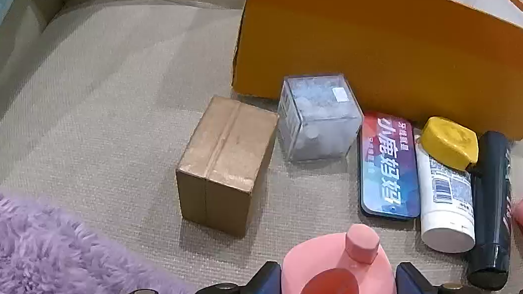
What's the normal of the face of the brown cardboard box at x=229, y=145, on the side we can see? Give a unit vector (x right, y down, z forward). [0.13, -0.62, -0.77]
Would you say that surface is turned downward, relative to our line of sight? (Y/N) N
